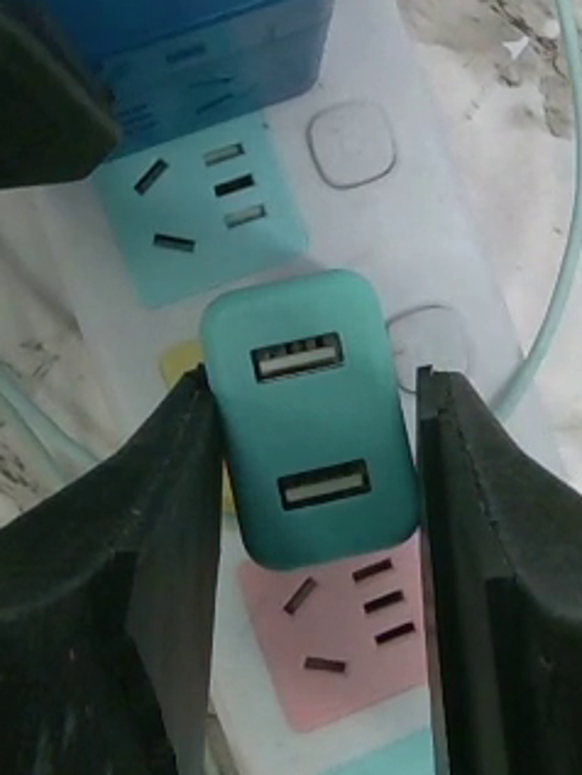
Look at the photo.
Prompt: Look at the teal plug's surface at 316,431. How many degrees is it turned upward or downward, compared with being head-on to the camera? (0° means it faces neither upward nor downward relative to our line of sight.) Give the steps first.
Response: Normal (right, down, forward): (-0.03, 0.08, -1.00)
Result: 7 deg down

